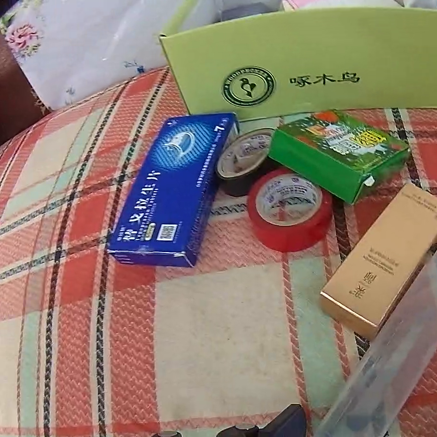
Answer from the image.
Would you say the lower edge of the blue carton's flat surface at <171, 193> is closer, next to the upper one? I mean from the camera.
Yes
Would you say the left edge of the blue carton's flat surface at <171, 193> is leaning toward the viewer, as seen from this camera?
No
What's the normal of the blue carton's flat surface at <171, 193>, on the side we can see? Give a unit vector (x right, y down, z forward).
(-0.28, -0.53, -0.80)
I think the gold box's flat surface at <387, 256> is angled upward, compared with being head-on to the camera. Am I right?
Yes
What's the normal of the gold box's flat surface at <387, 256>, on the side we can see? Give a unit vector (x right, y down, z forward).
(-0.29, -0.55, -0.78)
